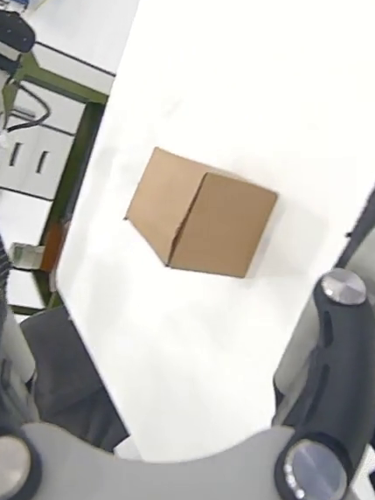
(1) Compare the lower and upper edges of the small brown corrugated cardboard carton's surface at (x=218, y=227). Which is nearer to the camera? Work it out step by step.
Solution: Normal (right, down, forward): (0.48, 0.42, -0.77)
Result: The upper edge.
